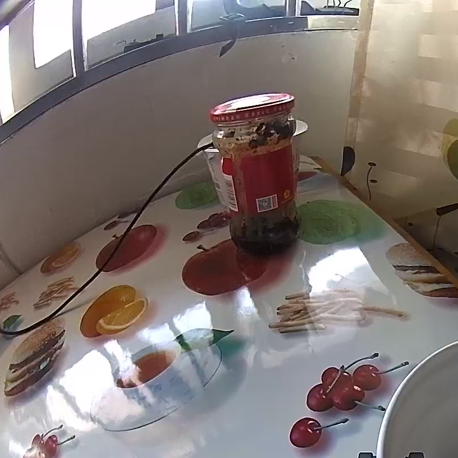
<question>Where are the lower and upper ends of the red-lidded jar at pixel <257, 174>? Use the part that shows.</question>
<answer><265, 255> and <255, 95></answer>
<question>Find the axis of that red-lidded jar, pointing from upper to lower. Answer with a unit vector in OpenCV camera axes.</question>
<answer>x=0.17, y=0.87, z=0.46</answer>
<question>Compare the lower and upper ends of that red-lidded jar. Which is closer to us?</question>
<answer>Upper.</answer>
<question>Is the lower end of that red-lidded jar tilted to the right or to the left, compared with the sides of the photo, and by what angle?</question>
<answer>Right by 3 deg.</answer>
